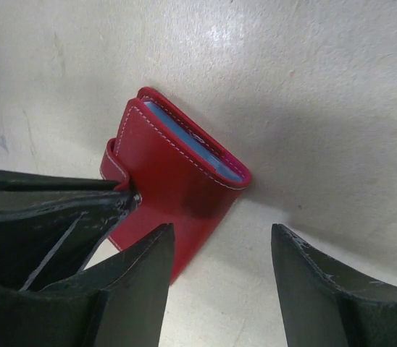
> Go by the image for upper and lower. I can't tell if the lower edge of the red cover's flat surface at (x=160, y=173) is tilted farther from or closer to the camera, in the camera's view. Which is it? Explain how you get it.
Normal (right, down, forward): [-0.55, 0.35, -0.76]
Result: Farther.
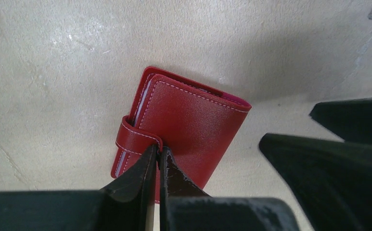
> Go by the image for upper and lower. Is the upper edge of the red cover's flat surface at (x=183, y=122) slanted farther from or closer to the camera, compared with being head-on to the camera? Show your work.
Normal (right, down, forward): [0.02, 0.44, -0.90]
Result: Closer.
